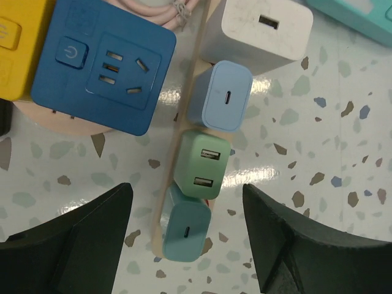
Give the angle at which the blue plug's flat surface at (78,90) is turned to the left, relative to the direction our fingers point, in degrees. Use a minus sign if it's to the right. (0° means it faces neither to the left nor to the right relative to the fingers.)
-17

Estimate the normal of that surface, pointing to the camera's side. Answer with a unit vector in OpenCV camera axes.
(0.22, 0.14, -0.96)

